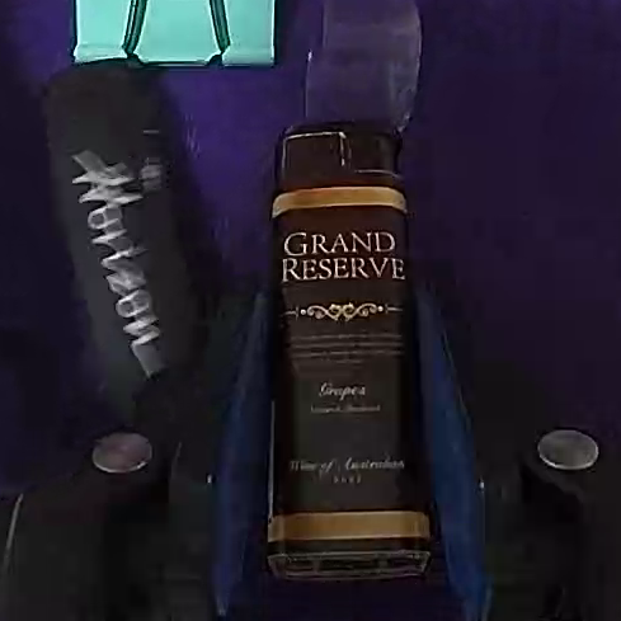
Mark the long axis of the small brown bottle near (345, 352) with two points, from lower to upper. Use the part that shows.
(358, 578) and (333, 124)
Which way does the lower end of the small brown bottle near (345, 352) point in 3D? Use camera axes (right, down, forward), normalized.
x=0.03, y=0.95, z=-0.32
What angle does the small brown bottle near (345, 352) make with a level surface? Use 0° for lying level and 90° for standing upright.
5 degrees
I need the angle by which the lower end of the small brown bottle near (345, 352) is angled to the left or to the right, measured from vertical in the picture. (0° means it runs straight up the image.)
3 degrees to the right
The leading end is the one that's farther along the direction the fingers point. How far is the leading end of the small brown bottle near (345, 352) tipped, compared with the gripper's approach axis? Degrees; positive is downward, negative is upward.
-41
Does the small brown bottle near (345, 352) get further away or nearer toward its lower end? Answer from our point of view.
Nearer
